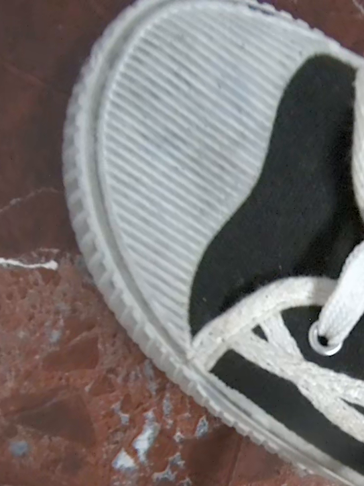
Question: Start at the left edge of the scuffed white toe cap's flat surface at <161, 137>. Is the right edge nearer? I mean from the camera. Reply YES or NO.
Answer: YES

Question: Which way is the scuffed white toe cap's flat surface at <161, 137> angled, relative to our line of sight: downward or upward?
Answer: Upward.

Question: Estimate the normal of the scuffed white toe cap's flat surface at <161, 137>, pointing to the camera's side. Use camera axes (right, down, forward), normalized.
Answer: (-0.17, -0.24, -0.96)

